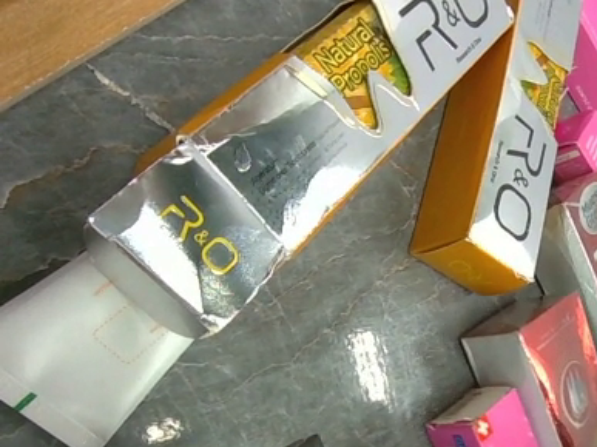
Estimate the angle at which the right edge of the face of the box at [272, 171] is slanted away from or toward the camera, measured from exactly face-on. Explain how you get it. Normal (right, down, forward): [0.50, -0.22, -0.84]
Result: 29° away
